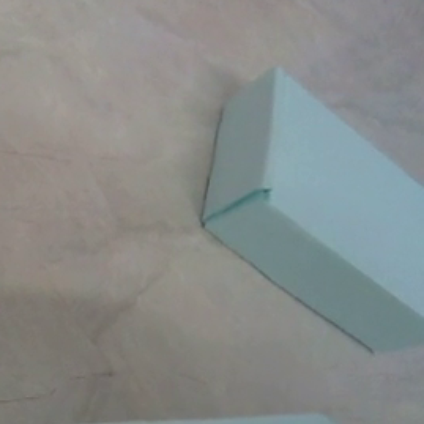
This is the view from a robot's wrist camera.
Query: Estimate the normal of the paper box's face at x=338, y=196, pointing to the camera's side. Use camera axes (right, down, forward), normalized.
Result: x=0.73, y=-0.39, z=-0.57
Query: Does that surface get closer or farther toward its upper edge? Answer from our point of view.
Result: farther
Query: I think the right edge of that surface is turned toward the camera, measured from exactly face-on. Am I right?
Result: no
